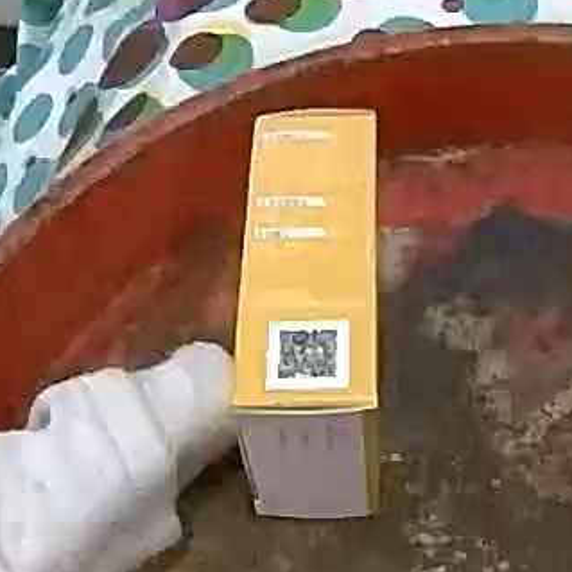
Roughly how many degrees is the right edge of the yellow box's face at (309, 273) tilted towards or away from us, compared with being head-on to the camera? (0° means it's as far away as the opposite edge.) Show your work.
Normal (right, down, forward): (-0.09, -0.60, -0.79)
Result: 5 degrees towards.
